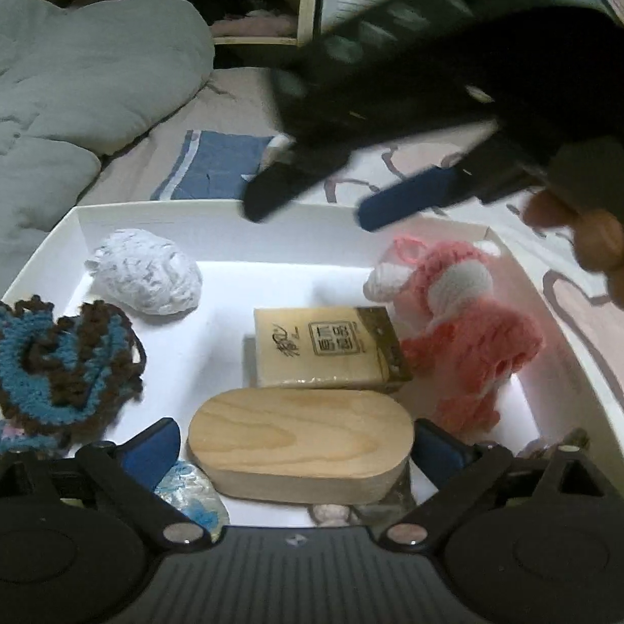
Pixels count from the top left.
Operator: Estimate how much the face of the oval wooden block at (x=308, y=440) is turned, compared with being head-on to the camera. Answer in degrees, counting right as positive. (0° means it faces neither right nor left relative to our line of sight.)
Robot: -4
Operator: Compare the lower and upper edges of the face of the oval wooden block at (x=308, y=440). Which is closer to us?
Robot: The lower edge
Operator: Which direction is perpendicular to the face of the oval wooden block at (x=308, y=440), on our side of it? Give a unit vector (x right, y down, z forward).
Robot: x=-0.06, y=-0.72, z=-0.69
